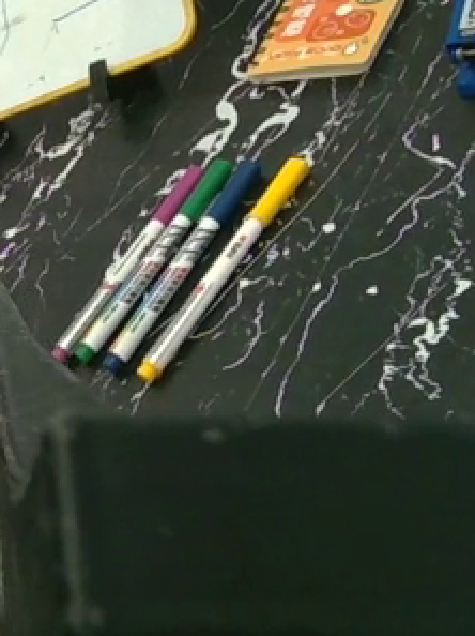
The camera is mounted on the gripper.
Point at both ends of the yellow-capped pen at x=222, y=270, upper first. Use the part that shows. x=302, y=158 and x=143, y=379
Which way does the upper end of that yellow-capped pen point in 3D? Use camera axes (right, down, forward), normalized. x=0.55, y=-0.79, z=0.28
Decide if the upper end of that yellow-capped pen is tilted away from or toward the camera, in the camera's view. away
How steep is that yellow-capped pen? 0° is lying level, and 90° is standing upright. 1°
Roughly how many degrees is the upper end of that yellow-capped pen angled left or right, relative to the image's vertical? 36° right
